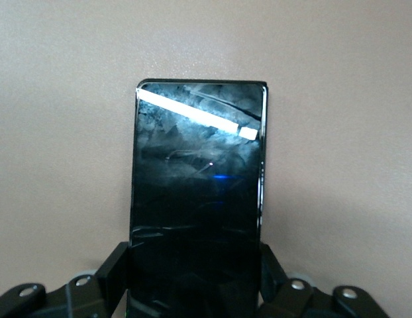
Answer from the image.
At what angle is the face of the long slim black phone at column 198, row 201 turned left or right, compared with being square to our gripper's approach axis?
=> left by 3°
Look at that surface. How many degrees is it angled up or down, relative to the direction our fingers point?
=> up by 6°
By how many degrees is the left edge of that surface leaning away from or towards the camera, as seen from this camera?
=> away by 6°
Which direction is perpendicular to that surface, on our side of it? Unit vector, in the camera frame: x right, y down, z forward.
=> x=-0.08, y=0.01, z=-1.00
